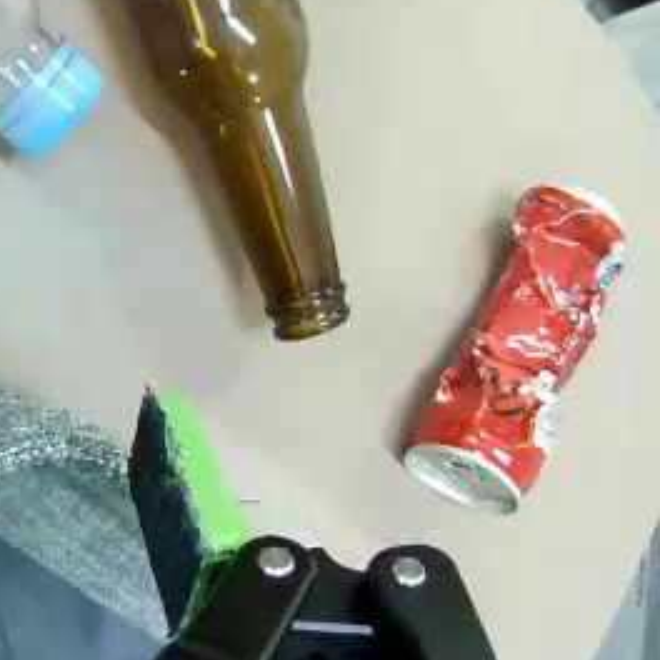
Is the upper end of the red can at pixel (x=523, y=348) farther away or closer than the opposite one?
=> Farther away.
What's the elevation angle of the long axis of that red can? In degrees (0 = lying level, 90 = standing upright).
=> 3°.
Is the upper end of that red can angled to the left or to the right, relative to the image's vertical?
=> Right.
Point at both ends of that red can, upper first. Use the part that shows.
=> (x=586, y=191) and (x=447, y=498)
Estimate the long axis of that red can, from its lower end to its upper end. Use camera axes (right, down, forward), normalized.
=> [0.48, -0.81, 0.33]
